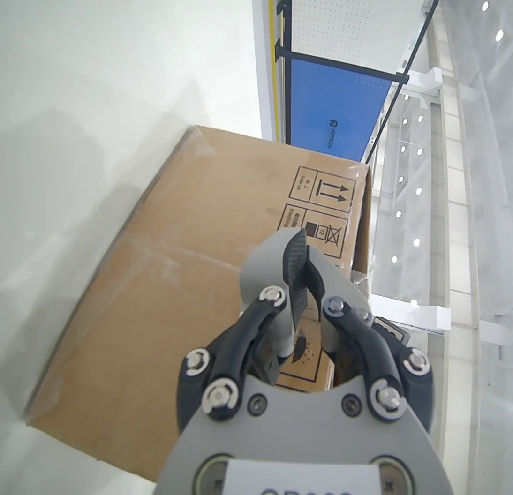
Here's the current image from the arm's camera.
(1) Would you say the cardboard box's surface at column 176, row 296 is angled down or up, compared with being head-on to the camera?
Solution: Up
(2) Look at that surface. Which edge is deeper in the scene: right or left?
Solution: Left
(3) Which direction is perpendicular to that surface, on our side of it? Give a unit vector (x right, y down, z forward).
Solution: [-0.12, -0.38, -0.92]
